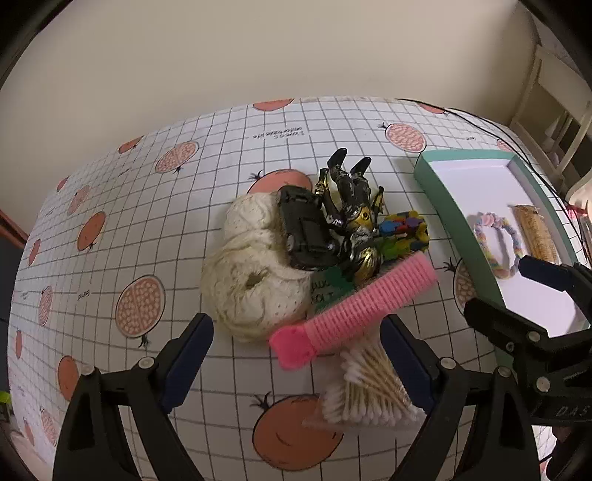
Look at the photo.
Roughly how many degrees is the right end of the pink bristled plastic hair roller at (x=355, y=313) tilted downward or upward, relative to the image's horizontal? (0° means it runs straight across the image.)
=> Up by 31 degrees.
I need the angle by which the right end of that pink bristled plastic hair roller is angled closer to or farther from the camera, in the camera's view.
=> Closer by 6 degrees.
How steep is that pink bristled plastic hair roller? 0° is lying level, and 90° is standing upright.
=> 19 degrees.
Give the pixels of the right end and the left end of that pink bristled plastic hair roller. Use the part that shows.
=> (x=431, y=262) and (x=275, y=357)
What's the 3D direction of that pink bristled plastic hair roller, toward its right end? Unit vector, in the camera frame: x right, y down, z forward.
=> x=0.82, y=-0.56, z=-0.14
